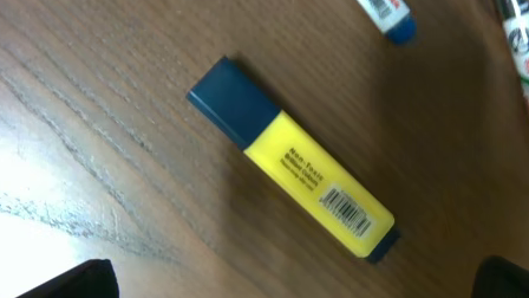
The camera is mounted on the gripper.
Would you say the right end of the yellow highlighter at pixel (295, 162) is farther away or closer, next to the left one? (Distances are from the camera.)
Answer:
Farther away
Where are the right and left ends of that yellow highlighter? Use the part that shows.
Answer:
(388, 249) and (204, 76)
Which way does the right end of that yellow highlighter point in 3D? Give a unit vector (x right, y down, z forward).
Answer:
x=0.72, y=0.67, z=0.18
